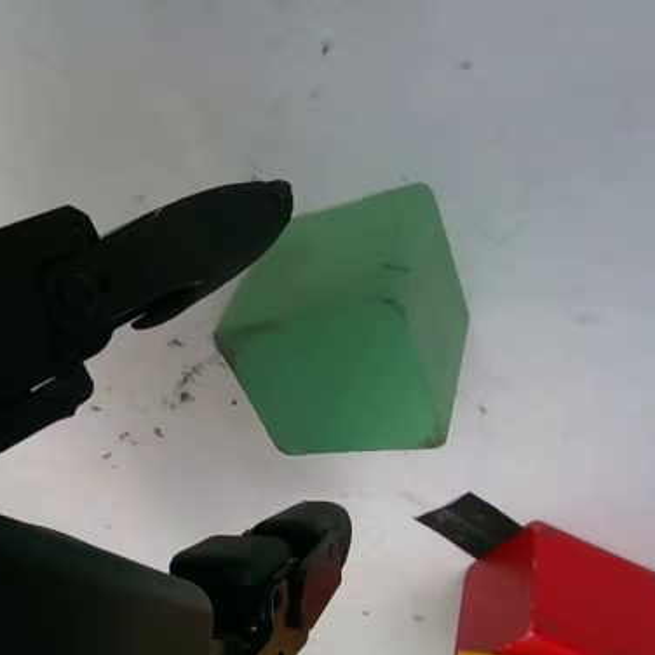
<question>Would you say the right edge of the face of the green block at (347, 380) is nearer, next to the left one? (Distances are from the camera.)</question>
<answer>yes</answer>
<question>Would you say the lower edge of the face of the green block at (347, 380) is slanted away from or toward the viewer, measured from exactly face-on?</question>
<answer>away from the viewer</answer>
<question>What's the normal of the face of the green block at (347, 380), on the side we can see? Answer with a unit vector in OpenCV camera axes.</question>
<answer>[-0.23, 0.58, -0.79]</answer>
